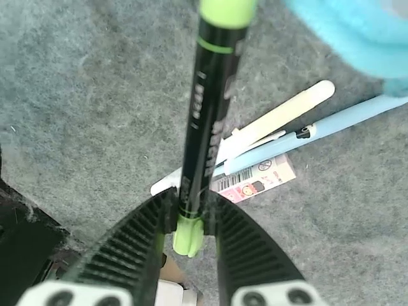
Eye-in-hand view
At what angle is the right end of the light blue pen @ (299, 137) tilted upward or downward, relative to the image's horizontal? 23 degrees up.
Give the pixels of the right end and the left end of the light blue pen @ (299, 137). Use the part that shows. (405, 92) and (213, 174)
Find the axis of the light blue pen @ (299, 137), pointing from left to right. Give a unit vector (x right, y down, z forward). x=0.89, y=-0.40, z=-0.22
